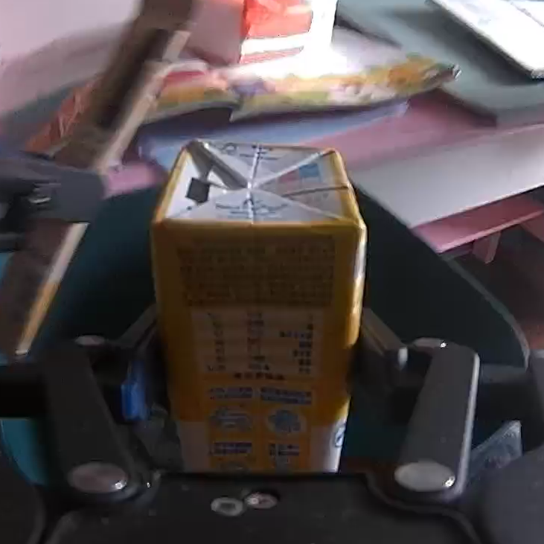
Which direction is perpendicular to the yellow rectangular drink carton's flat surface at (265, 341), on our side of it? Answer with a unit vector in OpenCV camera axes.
x=0.01, y=0.50, z=-0.86
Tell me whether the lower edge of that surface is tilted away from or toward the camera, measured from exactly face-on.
away from the camera
